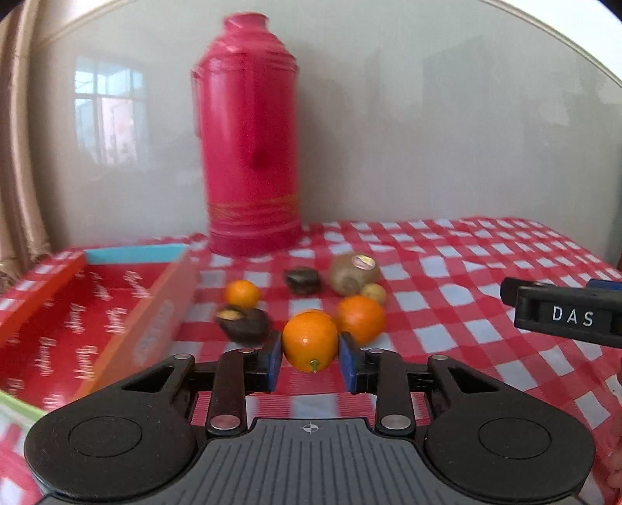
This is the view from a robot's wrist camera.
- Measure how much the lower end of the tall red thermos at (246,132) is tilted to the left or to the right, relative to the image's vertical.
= 2 degrees right.
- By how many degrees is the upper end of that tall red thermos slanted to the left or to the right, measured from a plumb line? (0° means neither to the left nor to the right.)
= 1 degree right.
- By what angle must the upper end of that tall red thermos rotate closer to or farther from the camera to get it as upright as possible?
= Turn it 1 degree farther from the camera.
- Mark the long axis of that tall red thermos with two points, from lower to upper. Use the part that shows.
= (255,256) and (245,12)
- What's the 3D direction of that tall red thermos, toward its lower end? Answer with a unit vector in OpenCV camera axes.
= x=0.01, y=0.91, z=0.42
